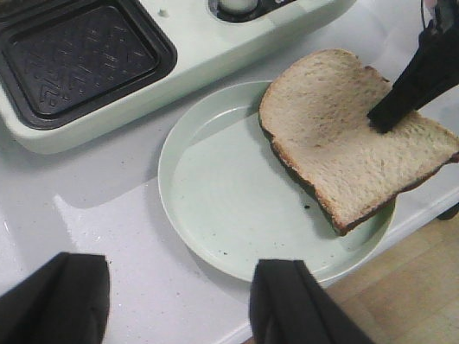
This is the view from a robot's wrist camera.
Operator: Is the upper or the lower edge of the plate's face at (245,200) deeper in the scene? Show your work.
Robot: Normal (right, down, forward): x=0.05, y=-0.49, z=-0.87
Result: upper
